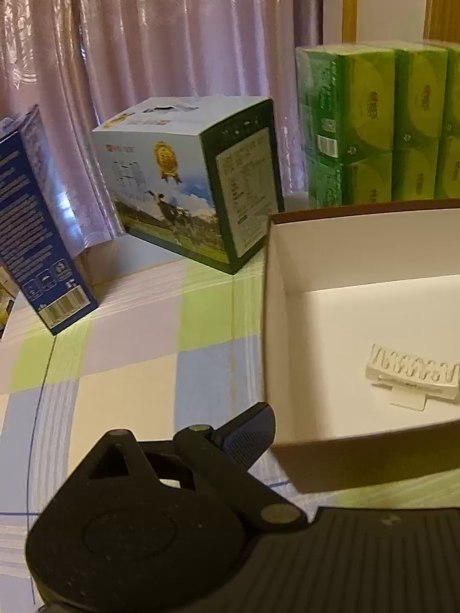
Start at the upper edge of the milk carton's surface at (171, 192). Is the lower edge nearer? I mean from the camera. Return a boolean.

false

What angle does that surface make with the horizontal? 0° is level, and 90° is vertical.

89 deg

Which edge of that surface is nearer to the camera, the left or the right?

right

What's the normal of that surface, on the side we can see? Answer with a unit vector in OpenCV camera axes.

x=-0.62, y=0.66, z=-0.43

